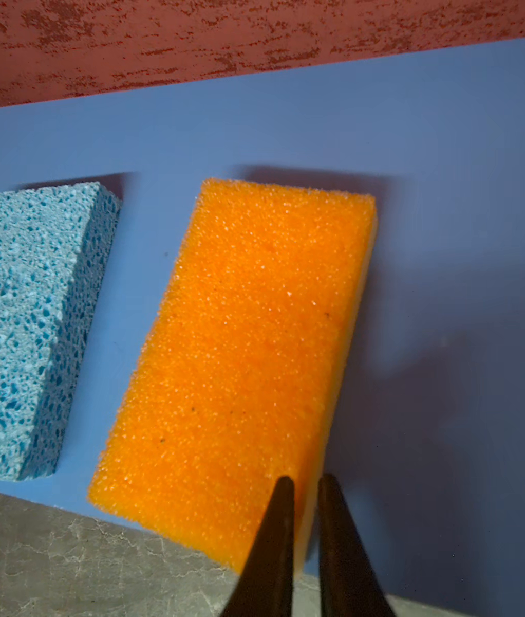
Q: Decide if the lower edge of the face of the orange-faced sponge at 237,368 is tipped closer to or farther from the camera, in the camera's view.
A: Closer.
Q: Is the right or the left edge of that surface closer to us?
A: Right.
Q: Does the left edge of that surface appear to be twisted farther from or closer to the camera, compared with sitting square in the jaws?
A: Farther.
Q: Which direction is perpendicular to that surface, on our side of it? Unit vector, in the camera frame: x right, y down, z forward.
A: x=-0.31, y=-0.31, z=-0.90
